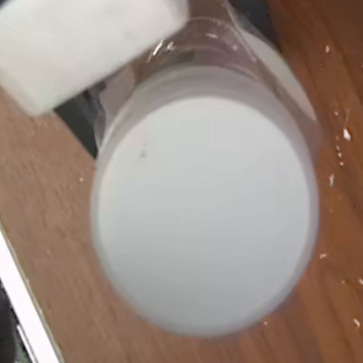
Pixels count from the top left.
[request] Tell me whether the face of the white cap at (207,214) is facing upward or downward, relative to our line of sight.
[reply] Down.
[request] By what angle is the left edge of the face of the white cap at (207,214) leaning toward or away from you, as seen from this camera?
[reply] Toward by 2 deg.
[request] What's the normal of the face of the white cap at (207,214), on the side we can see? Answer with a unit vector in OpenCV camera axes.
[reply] (0.00, 0.36, -0.93)
